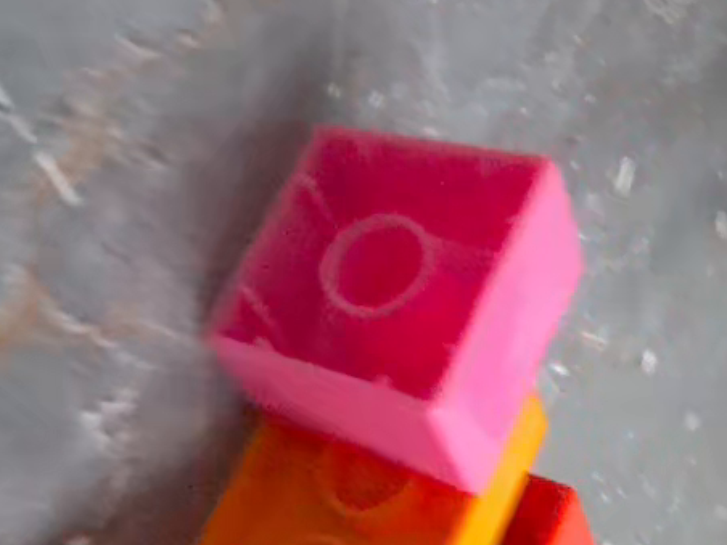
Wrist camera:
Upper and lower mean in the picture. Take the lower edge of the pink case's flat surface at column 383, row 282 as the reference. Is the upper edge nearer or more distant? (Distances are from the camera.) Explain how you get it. Normal (right, down, forward): (-0.40, -0.53, -0.75)
Result: more distant
